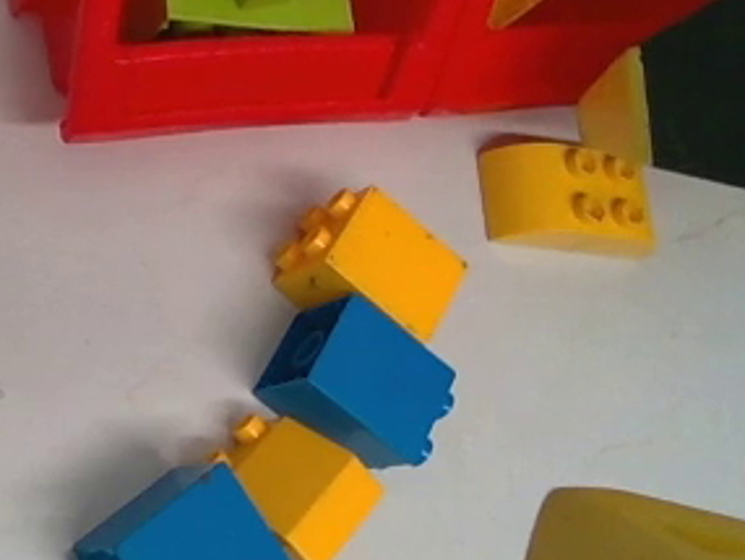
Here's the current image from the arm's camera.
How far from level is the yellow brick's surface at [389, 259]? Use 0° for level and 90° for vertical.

1 degree.

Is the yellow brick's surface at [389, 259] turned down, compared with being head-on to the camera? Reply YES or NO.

NO

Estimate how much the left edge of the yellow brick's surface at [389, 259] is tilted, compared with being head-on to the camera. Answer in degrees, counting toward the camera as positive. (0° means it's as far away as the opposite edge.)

35

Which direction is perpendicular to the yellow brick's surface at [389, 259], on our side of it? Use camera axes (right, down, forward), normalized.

[0.54, -0.24, -0.81]

